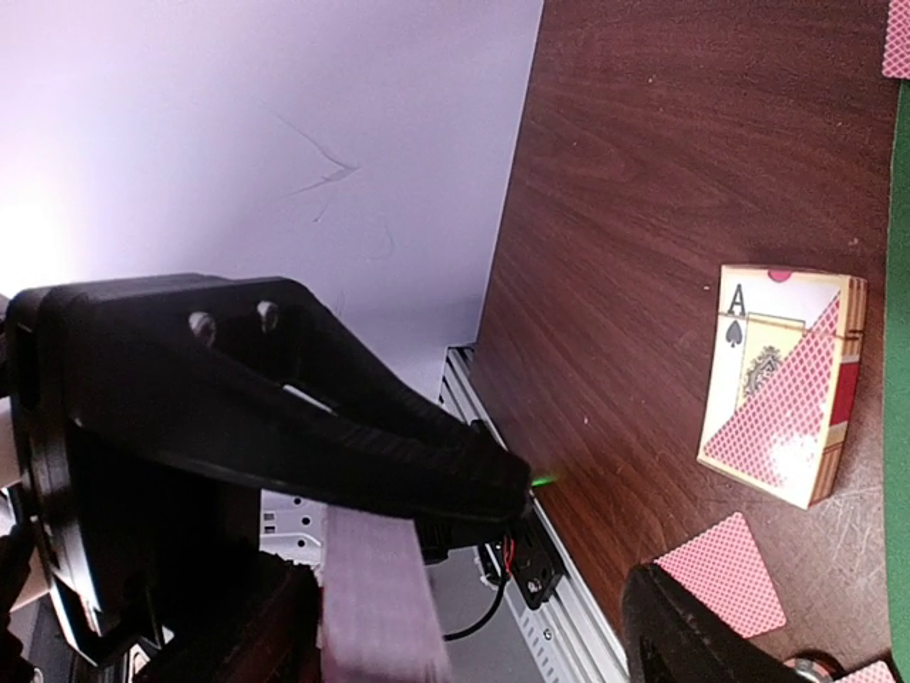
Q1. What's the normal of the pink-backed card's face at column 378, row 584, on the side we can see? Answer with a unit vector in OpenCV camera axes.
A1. (0.19, -0.96, -0.20)

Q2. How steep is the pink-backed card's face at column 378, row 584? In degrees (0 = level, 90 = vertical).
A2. 83°

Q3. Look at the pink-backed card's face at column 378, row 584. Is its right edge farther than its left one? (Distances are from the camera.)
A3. yes

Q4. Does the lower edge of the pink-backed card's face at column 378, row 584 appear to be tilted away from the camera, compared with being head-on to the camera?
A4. no

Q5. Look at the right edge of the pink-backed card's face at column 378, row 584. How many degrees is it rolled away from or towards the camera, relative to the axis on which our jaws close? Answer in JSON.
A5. {"direction": "away", "degrees": 12}

